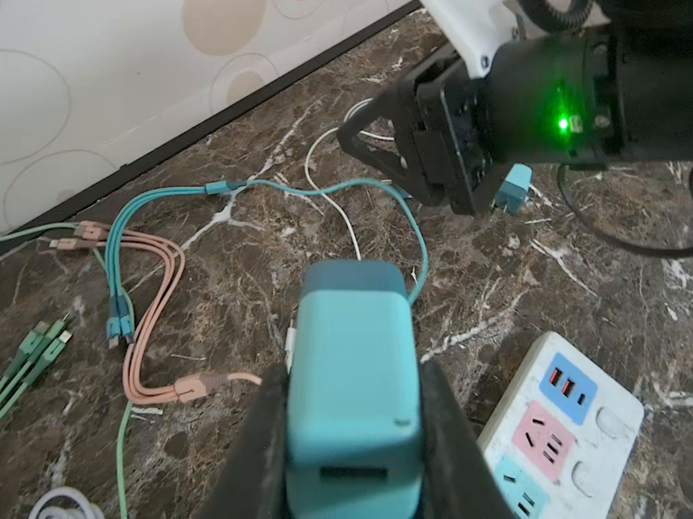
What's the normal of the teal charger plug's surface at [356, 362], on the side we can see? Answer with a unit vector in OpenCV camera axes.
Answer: x=-0.05, y=-0.78, z=-0.62
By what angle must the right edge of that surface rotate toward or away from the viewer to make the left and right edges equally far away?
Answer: turn it away from the viewer by 3 degrees
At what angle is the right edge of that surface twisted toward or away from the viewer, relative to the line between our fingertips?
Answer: toward by 3 degrees
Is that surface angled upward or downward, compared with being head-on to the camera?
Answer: up
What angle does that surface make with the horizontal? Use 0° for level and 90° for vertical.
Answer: 27 degrees
